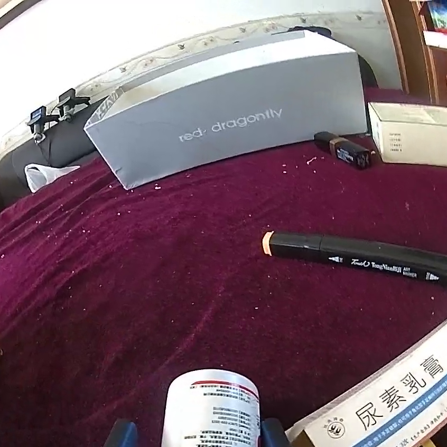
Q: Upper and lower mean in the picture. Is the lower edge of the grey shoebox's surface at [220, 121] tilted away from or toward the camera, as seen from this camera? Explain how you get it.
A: Normal (right, down, forward): [0.03, 0.66, -0.75]
Result: away from the camera
